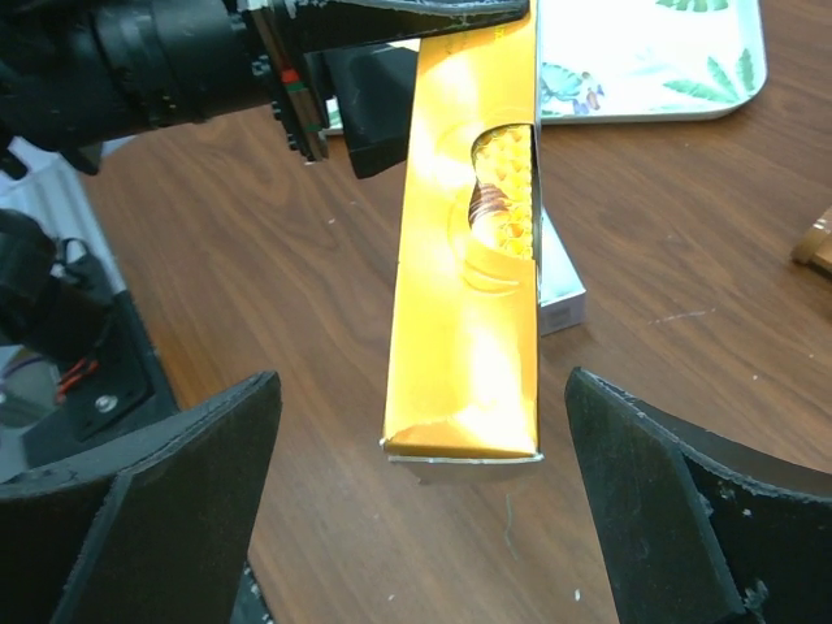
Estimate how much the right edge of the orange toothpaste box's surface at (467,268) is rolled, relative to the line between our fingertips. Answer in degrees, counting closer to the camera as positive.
7
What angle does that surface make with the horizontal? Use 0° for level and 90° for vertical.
9°
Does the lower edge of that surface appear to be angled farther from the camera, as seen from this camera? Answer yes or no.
no
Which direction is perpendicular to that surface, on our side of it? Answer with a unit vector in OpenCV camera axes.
[-0.14, -0.37, -0.92]
